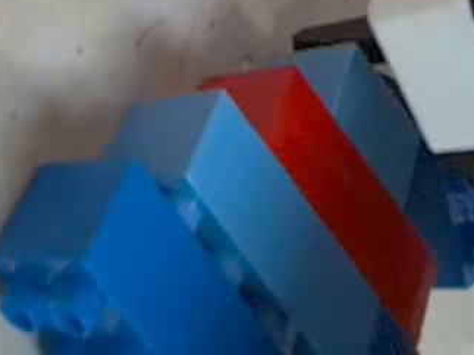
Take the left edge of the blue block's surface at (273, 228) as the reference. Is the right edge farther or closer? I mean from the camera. farther
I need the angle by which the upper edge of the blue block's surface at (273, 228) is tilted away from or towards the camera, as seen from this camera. 1° away from the camera
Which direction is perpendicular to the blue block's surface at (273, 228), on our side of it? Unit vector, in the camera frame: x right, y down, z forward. [0.71, -0.03, -0.70]
